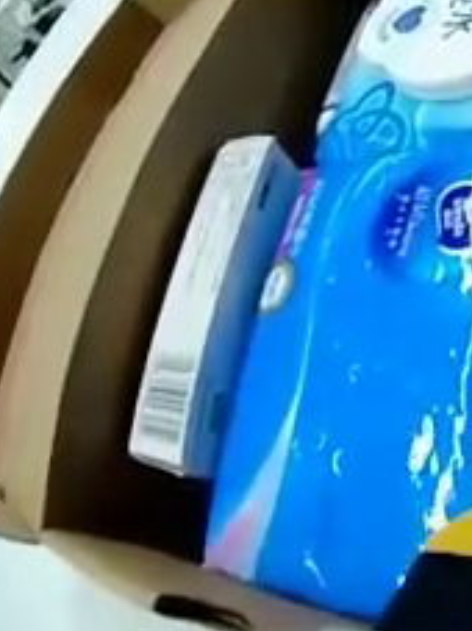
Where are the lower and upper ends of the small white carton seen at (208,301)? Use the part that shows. (167,472) and (269,135)
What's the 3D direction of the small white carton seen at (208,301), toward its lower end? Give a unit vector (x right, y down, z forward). x=-0.29, y=0.91, z=-0.28
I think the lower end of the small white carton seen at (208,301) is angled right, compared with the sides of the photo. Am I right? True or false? False
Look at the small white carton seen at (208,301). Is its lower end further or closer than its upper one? Closer
